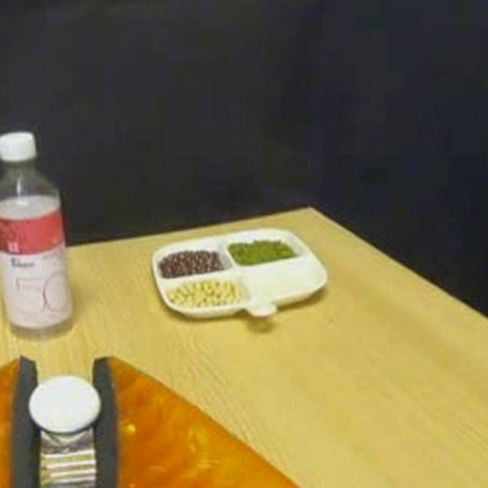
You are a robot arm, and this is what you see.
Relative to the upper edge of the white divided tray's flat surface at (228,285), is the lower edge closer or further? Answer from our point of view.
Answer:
closer
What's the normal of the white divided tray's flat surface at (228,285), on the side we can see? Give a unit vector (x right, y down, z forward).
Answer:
(-0.06, -0.89, -0.45)
